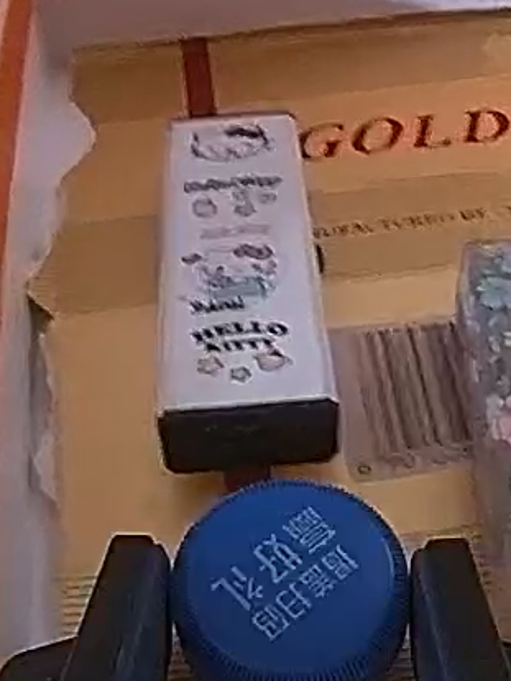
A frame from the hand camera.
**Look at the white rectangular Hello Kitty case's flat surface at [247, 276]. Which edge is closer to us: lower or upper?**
lower

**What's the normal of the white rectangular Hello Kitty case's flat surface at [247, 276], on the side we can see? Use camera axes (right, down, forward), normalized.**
[-0.05, -0.73, -0.68]

